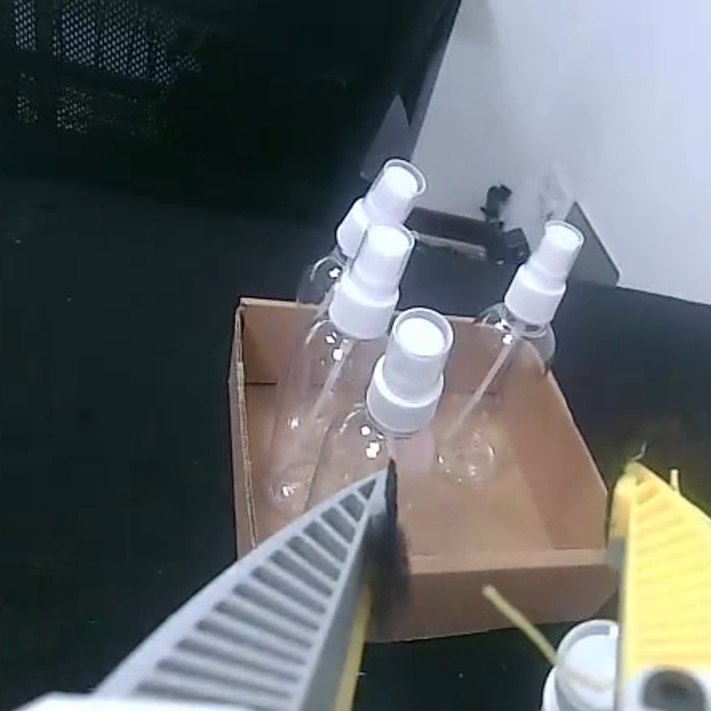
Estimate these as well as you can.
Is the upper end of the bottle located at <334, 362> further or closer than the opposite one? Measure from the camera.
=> closer
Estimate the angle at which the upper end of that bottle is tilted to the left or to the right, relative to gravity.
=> 7 degrees right
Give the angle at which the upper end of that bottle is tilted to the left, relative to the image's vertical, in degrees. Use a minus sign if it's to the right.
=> -27
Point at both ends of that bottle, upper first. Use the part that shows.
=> <402, 226> and <263, 503>
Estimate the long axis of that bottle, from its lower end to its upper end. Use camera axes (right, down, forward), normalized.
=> (0.34, -0.67, -0.66)
